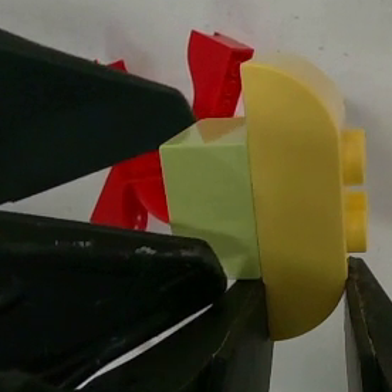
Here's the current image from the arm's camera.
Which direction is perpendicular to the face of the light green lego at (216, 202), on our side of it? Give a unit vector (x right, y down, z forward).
(-0.30, 0.34, -0.89)

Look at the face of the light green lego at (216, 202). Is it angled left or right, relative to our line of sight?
left

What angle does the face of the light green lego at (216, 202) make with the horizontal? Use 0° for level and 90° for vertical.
21°

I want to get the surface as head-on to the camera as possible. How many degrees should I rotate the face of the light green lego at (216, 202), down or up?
turn it 21° up

